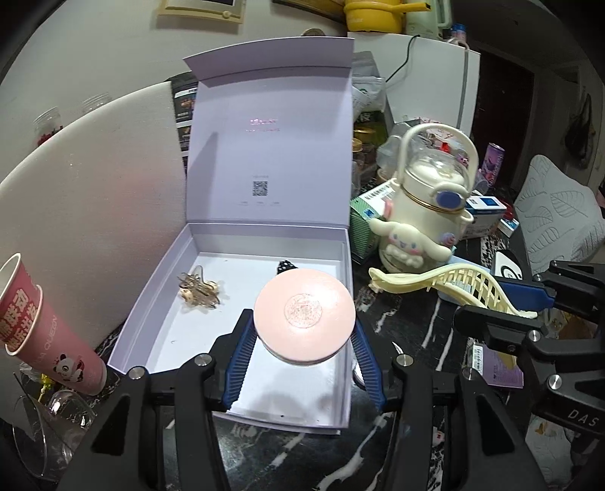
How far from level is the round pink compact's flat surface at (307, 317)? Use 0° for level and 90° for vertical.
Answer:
11°
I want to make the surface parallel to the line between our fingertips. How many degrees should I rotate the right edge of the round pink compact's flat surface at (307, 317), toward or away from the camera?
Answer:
0°
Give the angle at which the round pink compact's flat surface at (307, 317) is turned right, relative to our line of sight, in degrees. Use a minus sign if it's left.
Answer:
2
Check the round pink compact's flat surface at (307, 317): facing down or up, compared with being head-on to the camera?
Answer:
Up
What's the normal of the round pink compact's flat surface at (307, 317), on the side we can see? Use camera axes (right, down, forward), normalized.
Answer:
(0.02, -0.60, -0.80)
